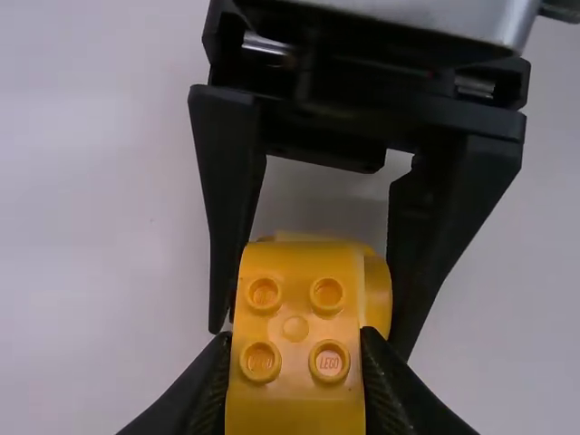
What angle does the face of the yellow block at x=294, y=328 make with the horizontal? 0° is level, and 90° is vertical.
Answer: 3°
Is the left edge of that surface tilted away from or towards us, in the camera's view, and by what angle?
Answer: 2° away
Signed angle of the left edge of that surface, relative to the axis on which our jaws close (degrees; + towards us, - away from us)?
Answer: -1
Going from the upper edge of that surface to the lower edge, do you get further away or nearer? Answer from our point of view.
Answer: nearer
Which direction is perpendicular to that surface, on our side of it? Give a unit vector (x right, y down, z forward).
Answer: (-0.05, -0.52, -0.85)
